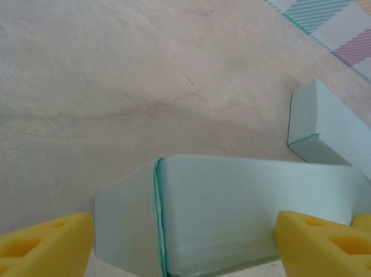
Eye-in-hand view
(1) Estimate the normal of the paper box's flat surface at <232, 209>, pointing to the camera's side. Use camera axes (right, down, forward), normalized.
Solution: [0.52, -0.37, -0.77]
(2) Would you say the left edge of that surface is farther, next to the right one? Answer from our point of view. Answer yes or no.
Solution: No
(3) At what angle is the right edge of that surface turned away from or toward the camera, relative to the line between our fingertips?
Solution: 31° away from the camera
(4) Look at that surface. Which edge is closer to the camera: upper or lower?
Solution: The lower edge
